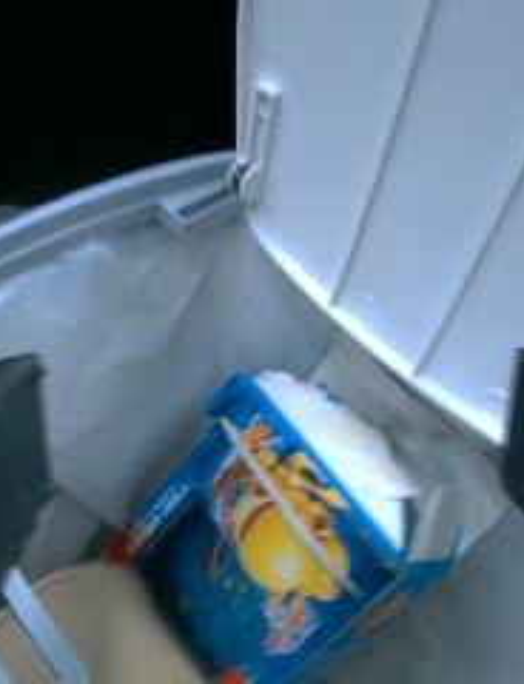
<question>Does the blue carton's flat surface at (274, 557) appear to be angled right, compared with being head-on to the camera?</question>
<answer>no</answer>
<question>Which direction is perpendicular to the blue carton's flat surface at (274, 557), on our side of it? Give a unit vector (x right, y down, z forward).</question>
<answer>x=-0.55, y=-0.04, z=-0.84</answer>
